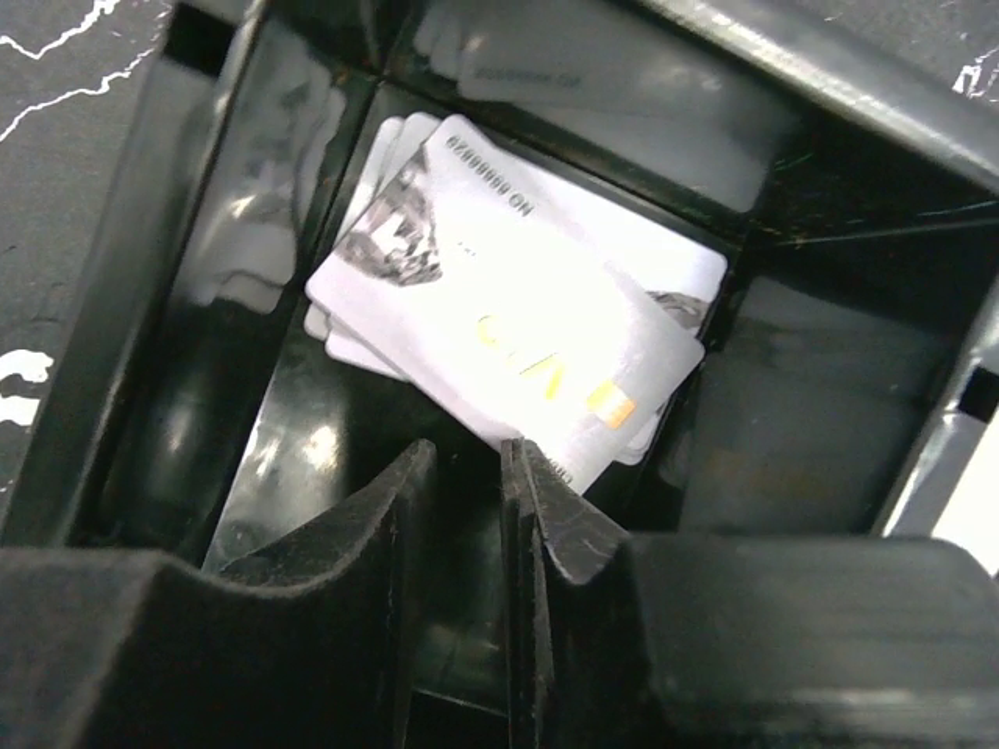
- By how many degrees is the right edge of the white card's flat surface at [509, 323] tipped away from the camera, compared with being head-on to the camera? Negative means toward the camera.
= 8
